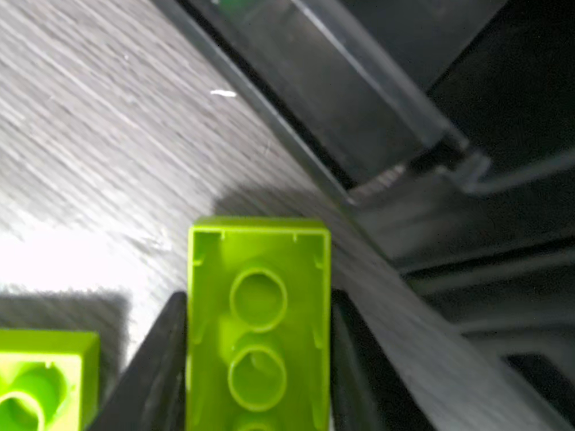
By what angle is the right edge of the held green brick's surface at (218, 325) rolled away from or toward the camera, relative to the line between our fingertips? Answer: toward by 2°
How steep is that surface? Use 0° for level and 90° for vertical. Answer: 7°
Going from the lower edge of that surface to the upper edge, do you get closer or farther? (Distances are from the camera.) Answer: closer
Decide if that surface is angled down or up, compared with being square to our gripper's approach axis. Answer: up
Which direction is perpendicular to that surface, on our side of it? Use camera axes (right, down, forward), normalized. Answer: [0.05, 0.12, -0.99]
